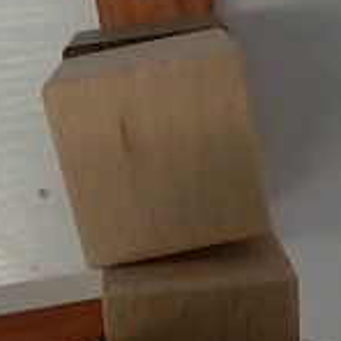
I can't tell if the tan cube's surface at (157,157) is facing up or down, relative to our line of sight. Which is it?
down
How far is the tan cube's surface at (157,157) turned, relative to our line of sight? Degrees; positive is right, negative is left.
-5
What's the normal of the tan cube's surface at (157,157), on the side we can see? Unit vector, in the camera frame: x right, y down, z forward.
x=-0.06, y=0.26, z=-0.96
